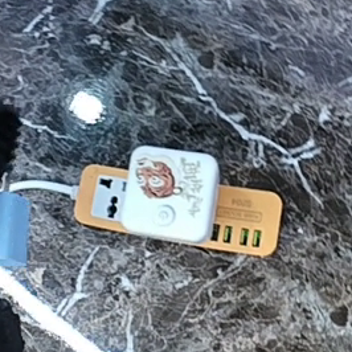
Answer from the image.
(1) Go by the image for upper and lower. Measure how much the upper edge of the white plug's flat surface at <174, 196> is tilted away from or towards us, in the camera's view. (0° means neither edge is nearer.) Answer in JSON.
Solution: {"direction": "away", "degrees": 7}
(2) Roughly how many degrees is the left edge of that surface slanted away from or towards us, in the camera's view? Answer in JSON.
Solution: {"direction": "away", "degrees": 7}
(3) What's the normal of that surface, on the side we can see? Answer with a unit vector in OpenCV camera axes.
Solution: (-0.11, -0.16, -0.98)
